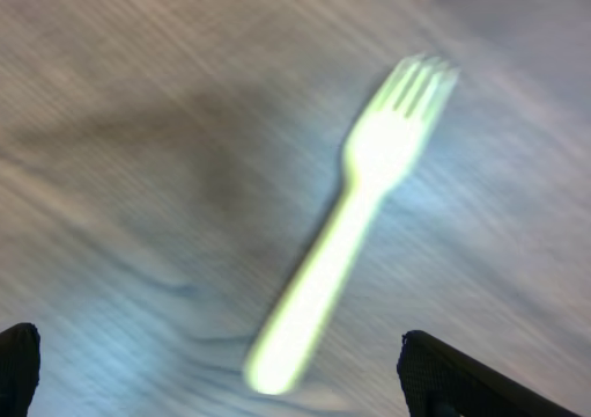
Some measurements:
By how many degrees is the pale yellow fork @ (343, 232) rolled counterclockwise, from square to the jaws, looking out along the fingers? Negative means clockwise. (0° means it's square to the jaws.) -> -24
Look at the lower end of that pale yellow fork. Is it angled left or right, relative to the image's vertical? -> Left
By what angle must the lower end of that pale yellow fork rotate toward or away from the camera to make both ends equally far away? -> Turn it 4° toward the camera
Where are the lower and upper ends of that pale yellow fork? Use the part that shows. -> (263, 395) and (427, 55)
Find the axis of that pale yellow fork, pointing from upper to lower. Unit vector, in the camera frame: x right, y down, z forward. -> [-0.41, 0.91, 0.06]
